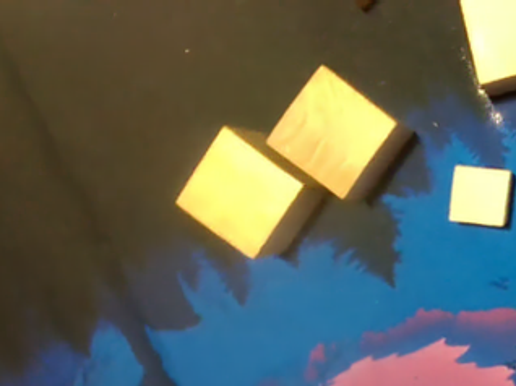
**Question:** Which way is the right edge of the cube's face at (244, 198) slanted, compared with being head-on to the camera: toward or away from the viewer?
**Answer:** Toward.

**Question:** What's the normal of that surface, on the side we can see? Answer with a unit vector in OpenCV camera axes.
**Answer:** x=-0.35, y=0.04, z=-0.93

